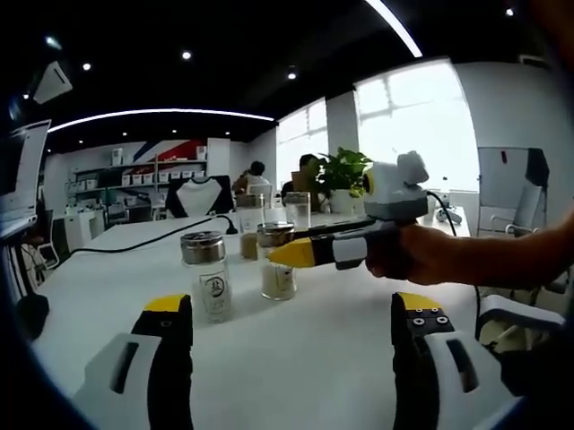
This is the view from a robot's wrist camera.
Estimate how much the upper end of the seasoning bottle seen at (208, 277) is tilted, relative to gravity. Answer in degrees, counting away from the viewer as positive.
2
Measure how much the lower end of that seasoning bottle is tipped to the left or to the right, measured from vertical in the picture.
right by 11 degrees
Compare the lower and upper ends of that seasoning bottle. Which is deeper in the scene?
lower
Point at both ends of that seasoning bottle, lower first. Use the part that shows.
(218, 322) and (201, 231)
